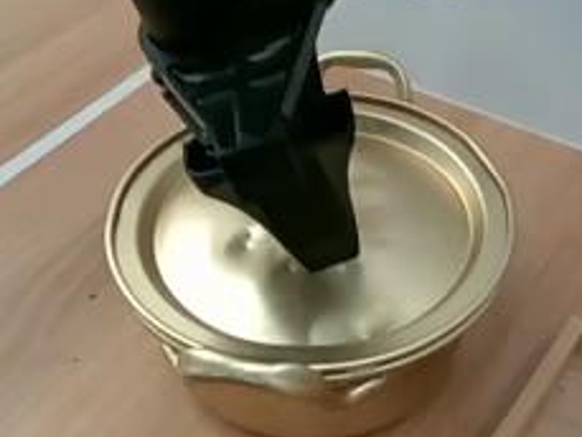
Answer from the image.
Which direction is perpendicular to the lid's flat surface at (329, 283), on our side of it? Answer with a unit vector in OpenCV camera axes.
[-0.05, -0.75, -0.66]

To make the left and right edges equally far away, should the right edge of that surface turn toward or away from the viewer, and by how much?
Turn it away from the viewer by 2°

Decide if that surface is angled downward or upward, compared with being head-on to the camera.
Up

